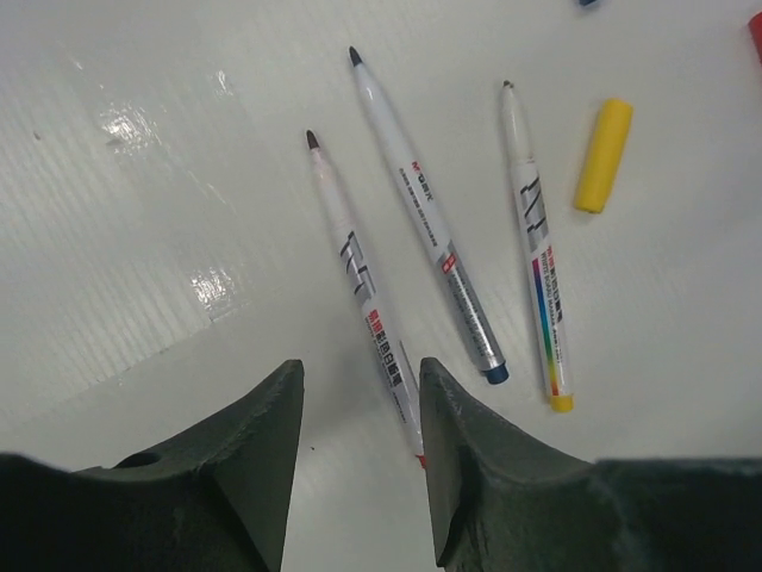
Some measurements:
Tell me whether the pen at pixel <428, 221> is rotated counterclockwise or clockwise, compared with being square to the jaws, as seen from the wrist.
counterclockwise
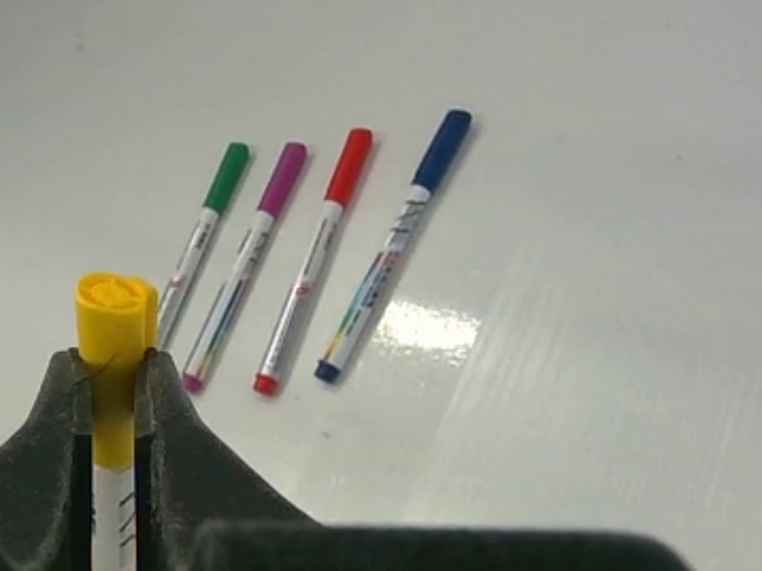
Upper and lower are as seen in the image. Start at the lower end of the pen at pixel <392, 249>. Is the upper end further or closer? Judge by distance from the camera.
further
